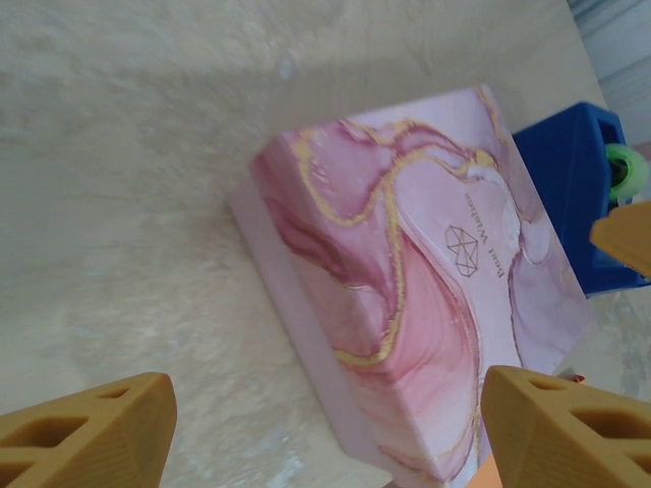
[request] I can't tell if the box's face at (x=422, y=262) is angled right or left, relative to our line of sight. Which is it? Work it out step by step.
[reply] Normal (right, down, forward): x=0.53, y=-0.22, z=-0.82
Result: Right.
